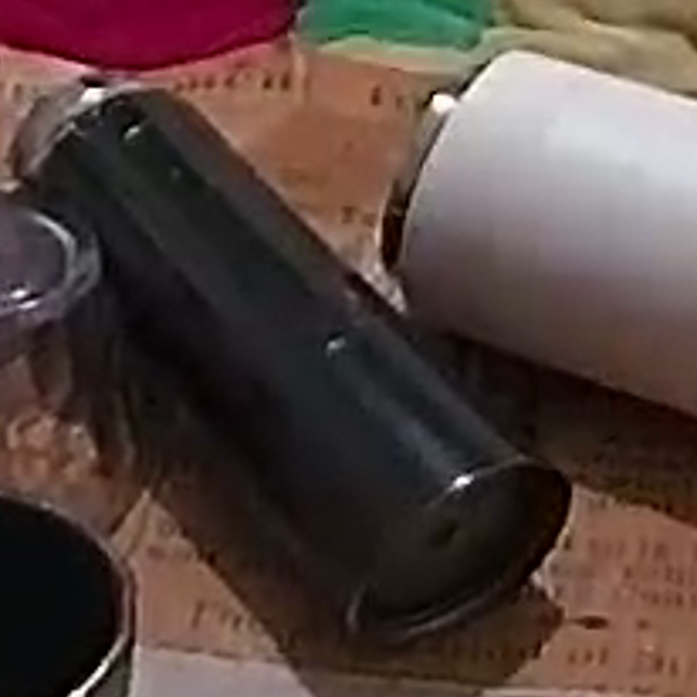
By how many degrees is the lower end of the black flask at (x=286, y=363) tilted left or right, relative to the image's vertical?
Right by 38°.
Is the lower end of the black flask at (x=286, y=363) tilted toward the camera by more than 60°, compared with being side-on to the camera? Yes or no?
No.
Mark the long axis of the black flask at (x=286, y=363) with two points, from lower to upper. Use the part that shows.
(x=491, y=619) and (x=85, y=100)
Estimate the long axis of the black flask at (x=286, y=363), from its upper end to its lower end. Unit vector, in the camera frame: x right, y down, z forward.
(0.51, 0.65, -0.57)
